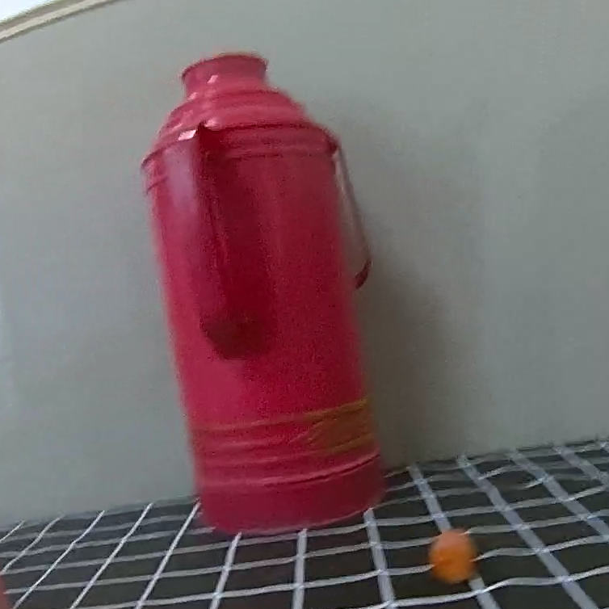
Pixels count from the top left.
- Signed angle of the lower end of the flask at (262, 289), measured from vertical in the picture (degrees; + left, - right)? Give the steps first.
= Ends: lower (288, 531); upper (238, 52)
Result: -6
